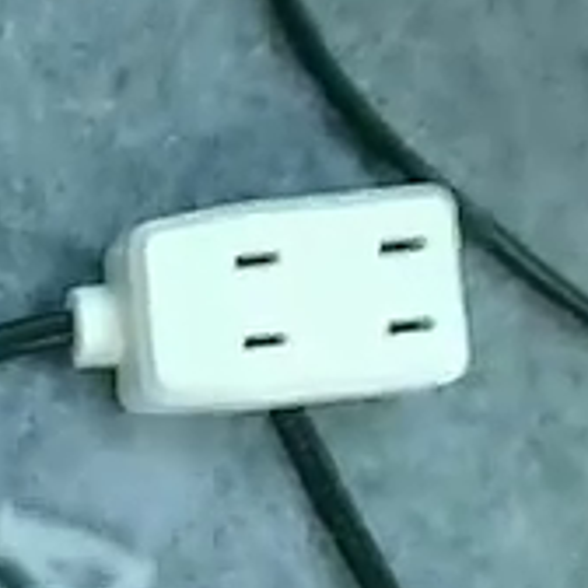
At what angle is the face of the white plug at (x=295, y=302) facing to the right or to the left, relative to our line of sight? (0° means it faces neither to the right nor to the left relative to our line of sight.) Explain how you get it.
Normal (right, down, forward): x=0.36, y=-0.17, z=-0.92
Result: 21 degrees right.
